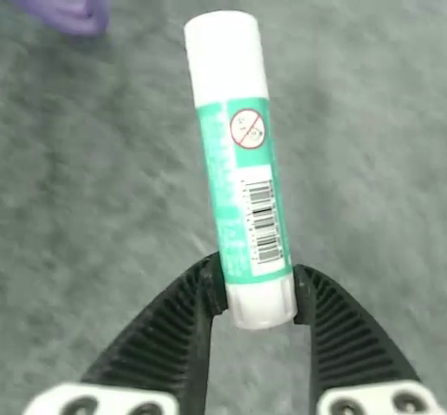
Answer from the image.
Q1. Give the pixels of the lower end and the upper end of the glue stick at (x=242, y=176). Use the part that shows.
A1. (x=267, y=328) and (x=215, y=11)

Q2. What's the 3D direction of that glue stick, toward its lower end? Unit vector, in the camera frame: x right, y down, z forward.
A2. (0.16, 0.98, 0.08)

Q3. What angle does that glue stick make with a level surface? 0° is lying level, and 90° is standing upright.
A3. 6°

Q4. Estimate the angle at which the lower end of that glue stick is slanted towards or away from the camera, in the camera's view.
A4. 1° away from the camera

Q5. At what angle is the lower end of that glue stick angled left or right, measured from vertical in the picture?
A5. 9° right

